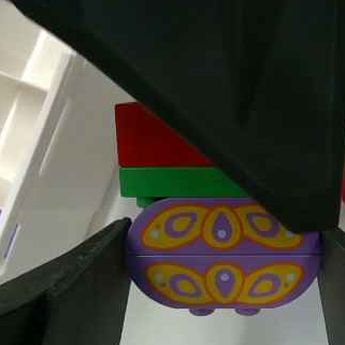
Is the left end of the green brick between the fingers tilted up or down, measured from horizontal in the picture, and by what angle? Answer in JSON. {"direction": "up", "degrees": 2}
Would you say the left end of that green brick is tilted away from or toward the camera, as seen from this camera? away
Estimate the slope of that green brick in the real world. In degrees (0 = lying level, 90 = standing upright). 4 degrees
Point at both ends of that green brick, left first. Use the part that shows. (119, 181) and (247, 185)
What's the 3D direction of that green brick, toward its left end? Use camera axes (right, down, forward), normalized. (-0.92, -0.03, 0.39)
